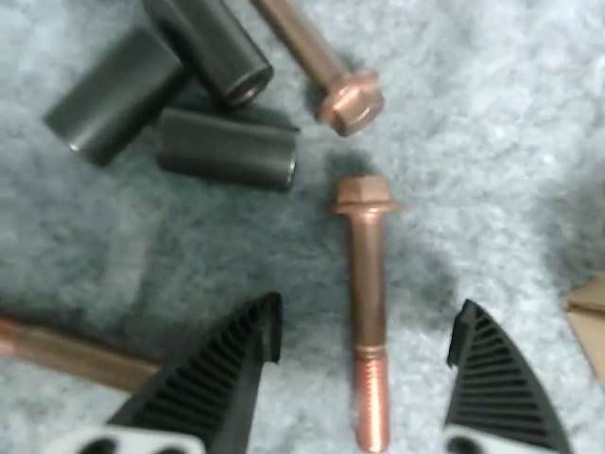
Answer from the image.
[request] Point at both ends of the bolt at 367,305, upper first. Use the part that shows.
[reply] 362,176 and 373,452
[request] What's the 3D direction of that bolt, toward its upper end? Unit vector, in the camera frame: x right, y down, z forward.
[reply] [-0.05, -1.00, -0.06]
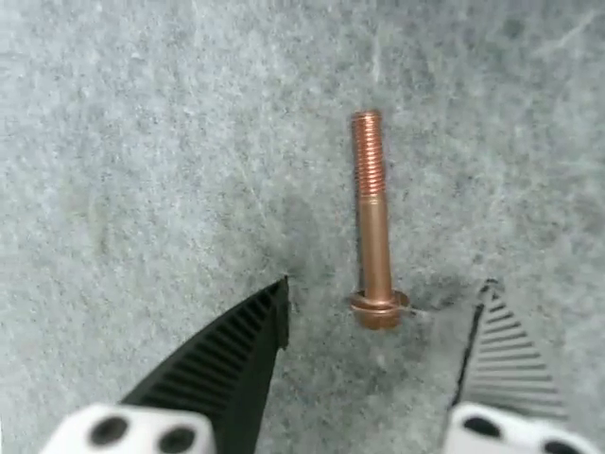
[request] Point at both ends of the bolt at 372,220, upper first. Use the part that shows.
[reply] 365,111 and 380,328
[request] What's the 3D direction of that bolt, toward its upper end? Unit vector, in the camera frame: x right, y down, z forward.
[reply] [-0.10, -0.97, -0.21]
